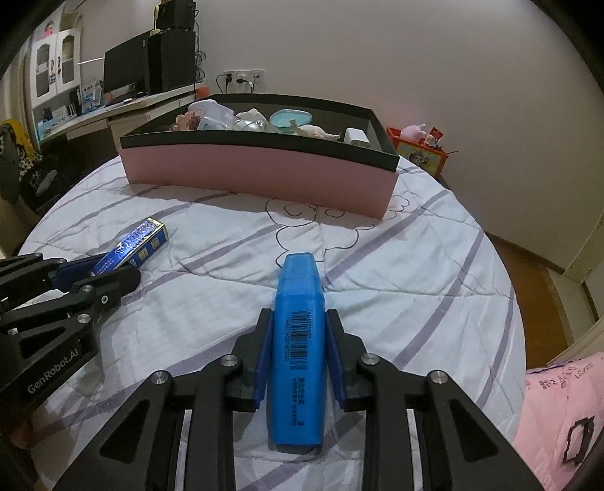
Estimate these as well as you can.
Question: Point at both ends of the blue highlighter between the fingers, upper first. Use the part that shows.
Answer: column 300, row 252 and column 298, row 445

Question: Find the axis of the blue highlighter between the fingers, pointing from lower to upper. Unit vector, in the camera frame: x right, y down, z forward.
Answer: x=0.00, y=-0.78, z=0.63

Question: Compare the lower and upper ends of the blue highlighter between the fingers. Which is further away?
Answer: Upper.

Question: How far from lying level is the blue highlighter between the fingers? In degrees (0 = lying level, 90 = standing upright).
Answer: 7°.

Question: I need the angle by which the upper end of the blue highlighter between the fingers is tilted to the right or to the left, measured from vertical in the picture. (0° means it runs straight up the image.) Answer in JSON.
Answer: {"direction": "right", "degrees": 1}

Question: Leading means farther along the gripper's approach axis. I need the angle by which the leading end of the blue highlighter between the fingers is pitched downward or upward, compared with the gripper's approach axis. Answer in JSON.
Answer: {"direction": "up", "degrees": 40}

